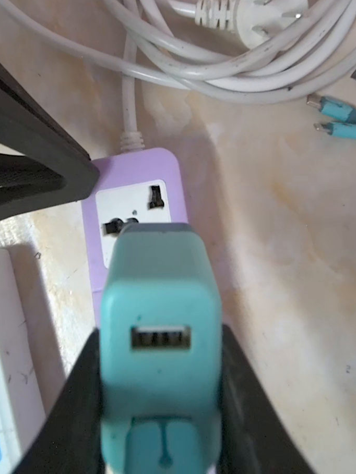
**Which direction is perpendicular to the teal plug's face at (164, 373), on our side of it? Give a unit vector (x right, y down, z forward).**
(0.06, 0.24, -0.97)

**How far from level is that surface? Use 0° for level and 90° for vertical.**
11°.

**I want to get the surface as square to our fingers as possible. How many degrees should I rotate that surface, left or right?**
0°.

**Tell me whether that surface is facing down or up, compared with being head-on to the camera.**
Down.

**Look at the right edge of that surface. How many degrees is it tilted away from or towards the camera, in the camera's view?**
2° away from the camera.

